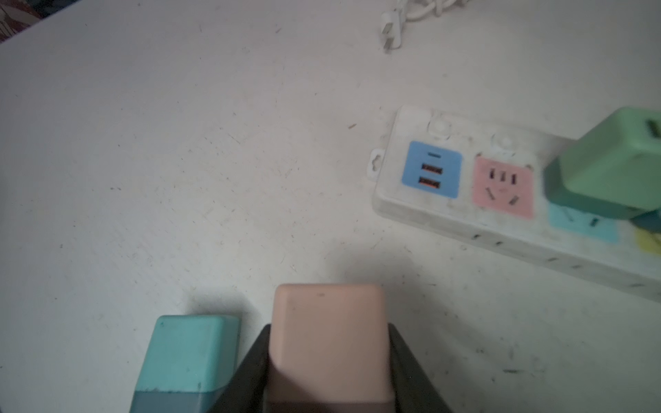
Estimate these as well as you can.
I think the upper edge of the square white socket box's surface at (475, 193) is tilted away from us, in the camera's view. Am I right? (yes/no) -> Yes
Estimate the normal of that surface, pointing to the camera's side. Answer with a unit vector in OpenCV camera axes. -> (-0.05, -0.38, -0.92)
